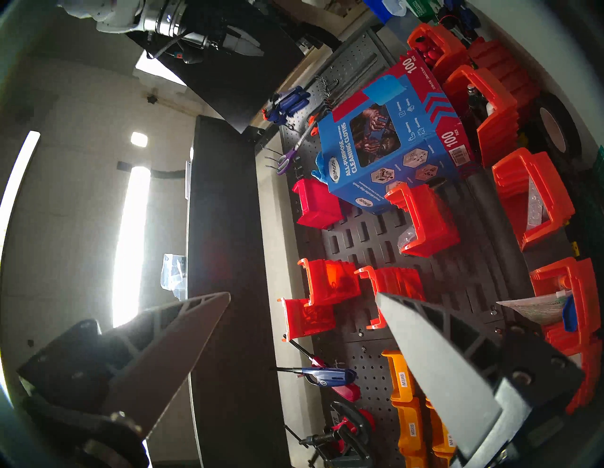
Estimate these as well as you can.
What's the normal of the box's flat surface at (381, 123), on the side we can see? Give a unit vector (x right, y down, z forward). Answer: [-0.70, -0.17, -0.69]
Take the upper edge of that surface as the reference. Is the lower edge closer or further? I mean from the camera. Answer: Closer.
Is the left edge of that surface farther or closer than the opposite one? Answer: Farther.
